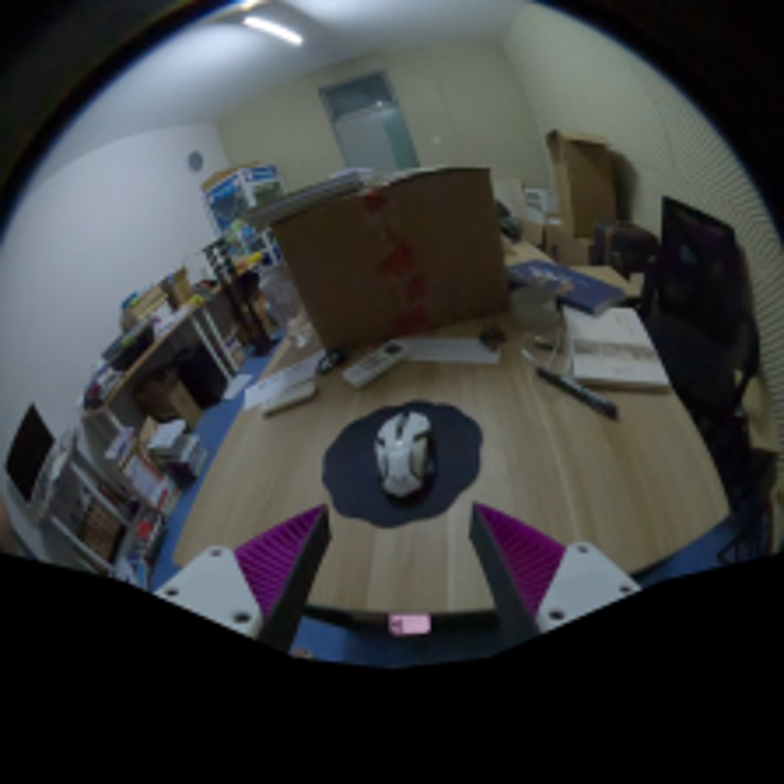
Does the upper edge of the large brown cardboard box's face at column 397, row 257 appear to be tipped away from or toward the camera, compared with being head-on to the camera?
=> toward
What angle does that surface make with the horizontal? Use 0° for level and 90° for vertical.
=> 89 degrees
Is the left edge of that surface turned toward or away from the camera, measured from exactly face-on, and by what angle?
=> 3 degrees toward
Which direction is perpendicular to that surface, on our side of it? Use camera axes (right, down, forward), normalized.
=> [0.04, 0.63, -0.78]
